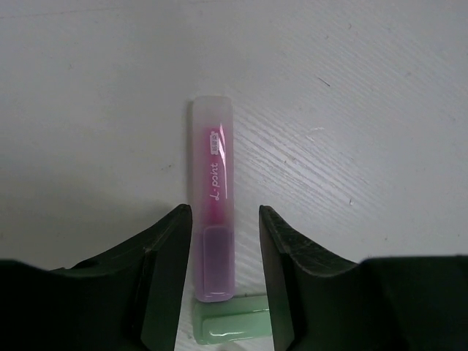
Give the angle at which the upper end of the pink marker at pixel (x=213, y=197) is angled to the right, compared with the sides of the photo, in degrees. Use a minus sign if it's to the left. -1
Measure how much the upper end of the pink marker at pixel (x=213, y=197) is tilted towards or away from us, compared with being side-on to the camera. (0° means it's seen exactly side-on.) away by 3 degrees
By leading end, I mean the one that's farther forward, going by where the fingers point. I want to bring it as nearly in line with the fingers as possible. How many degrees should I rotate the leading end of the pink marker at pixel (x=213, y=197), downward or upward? turn it down by 33 degrees
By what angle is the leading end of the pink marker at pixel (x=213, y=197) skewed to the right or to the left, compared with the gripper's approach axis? left by 1 degree
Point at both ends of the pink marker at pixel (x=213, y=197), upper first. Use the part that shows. (x=212, y=96) and (x=215, y=301)
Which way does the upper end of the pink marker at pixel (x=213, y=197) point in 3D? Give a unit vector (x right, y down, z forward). x=-0.02, y=-0.99, z=0.12
